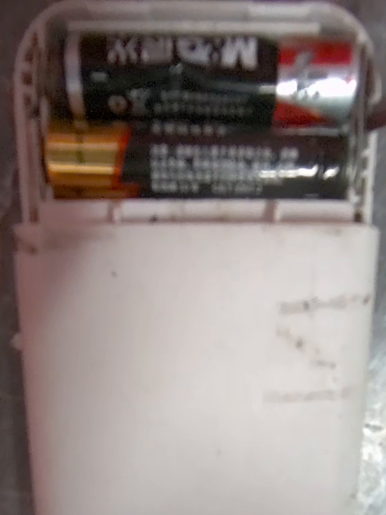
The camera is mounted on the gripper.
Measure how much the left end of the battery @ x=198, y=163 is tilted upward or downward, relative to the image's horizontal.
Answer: 1° up
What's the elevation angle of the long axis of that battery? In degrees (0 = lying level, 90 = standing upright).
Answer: 2°
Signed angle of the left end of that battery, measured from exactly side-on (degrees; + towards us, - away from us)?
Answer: 2
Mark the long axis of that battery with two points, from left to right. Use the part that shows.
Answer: x=45, y=160 and x=352, y=166
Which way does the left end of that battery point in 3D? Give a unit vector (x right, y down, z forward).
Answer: x=-1.00, y=-0.01, z=-0.02
